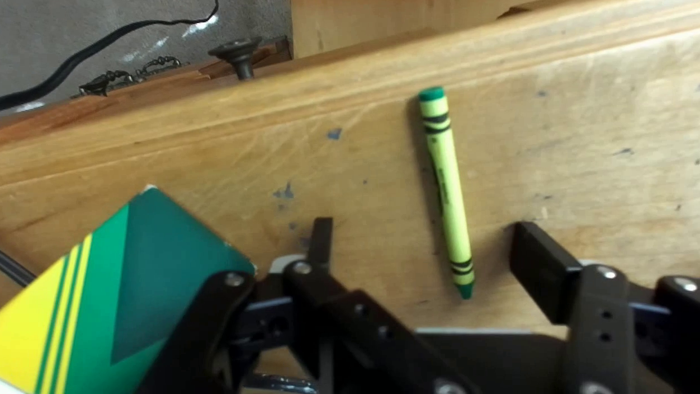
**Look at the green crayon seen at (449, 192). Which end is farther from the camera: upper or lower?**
The lower end.

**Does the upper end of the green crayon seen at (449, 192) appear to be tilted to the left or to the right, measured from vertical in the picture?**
Left.

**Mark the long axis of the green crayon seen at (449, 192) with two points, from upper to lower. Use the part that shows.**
(432, 87) and (467, 298)

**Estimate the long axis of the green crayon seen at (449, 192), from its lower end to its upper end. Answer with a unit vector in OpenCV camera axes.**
x=-0.24, y=-0.87, z=-0.42

